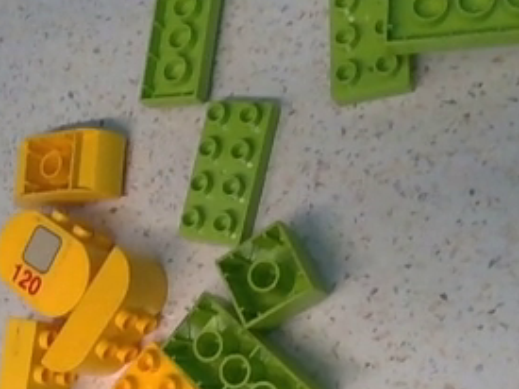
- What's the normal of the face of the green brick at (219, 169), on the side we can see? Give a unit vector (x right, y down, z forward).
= (-0.40, -0.27, -0.88)
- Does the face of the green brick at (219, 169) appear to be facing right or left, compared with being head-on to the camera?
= left
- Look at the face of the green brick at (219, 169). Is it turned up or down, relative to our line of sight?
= up
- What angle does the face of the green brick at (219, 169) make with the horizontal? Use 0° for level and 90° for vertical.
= 1 deg
